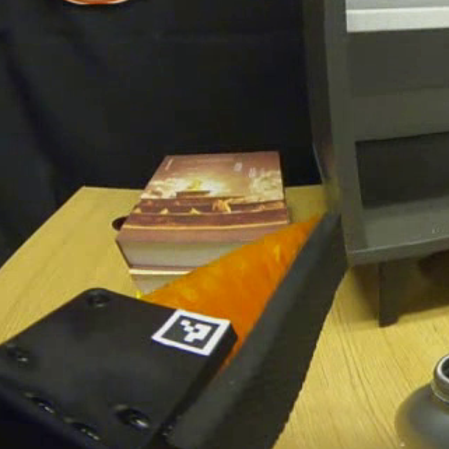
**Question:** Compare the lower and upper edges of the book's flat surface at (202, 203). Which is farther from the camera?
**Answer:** Upper

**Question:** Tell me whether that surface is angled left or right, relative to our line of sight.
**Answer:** Left

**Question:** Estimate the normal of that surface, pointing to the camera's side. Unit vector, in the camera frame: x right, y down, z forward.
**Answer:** (-0.16, -0.84, -0.52)

